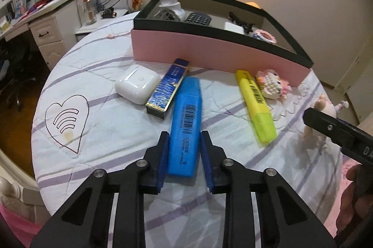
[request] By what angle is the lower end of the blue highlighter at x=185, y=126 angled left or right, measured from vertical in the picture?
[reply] 6 degrees left
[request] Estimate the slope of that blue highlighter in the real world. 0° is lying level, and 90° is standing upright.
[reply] 1 degree
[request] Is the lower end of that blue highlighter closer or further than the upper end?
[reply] closer
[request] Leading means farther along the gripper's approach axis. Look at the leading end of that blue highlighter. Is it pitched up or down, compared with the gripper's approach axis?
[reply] up
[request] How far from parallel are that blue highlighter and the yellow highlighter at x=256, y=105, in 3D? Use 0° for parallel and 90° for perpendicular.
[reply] 11 degrees
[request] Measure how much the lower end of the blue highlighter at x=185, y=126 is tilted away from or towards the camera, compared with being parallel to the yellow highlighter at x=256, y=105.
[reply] 1 degree away
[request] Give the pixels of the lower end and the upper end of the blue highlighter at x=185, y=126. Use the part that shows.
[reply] x=180, y=176 and x=190, y=76
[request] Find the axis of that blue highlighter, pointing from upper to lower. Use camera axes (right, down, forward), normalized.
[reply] (-0.09, 0.90, -0.43)
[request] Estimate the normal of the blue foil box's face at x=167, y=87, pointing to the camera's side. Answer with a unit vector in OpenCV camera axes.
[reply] (0.18, -0.42, -0.89)
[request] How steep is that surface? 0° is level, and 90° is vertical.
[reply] 2 degrees
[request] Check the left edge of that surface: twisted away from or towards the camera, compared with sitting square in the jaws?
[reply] towards
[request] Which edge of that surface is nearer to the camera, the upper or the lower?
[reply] lower
